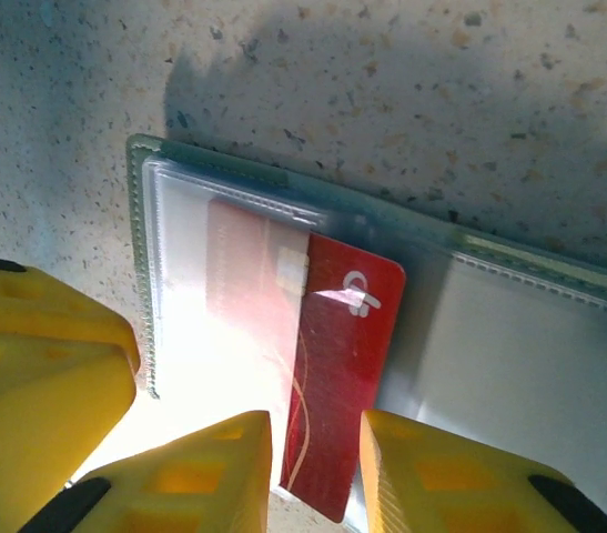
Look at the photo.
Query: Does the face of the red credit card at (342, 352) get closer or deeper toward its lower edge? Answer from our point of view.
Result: Deeper
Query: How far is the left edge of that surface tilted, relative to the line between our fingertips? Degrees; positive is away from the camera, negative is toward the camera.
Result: 36
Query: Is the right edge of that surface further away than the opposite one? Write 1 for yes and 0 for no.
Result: 0
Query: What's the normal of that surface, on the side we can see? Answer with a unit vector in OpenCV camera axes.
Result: x=-0.60, y=0.27, z=-0.75
